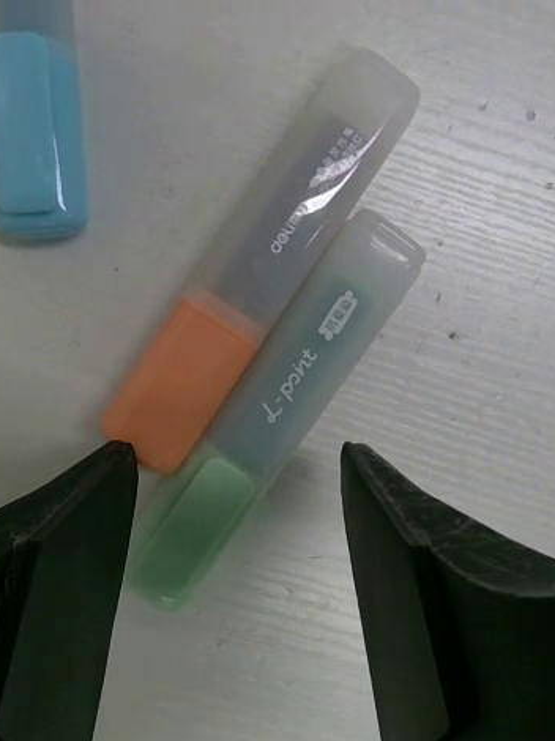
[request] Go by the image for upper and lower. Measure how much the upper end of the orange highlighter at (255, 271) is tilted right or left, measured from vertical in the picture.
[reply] right by 34°
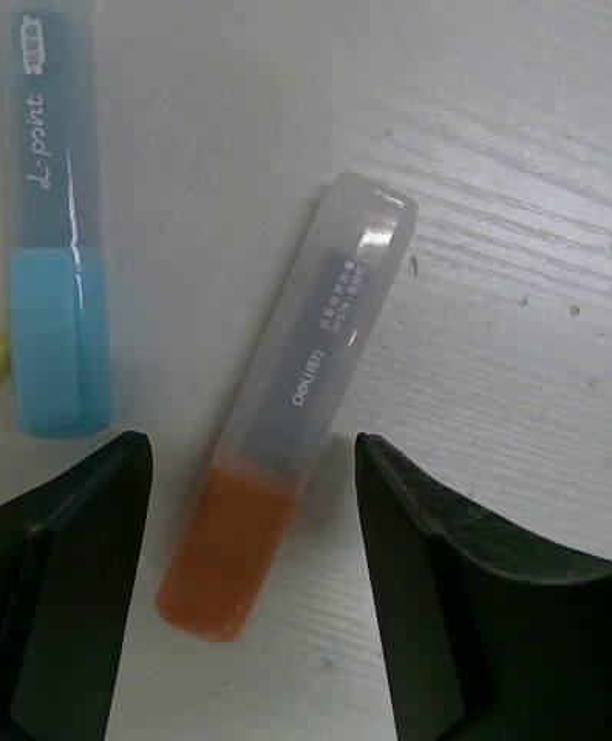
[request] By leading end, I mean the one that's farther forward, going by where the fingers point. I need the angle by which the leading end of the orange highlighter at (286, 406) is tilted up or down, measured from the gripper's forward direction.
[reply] up by 36°
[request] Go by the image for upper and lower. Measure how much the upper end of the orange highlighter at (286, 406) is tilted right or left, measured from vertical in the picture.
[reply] right by 21°
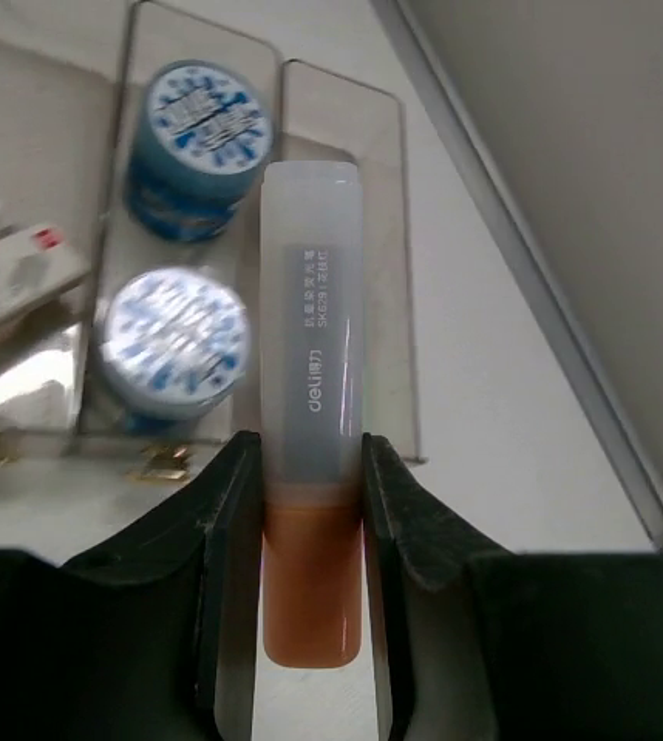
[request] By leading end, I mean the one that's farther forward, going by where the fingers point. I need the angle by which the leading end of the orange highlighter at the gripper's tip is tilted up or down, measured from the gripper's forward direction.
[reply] up by 36°
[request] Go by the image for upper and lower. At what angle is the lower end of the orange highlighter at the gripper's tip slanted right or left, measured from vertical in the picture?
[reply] 0°
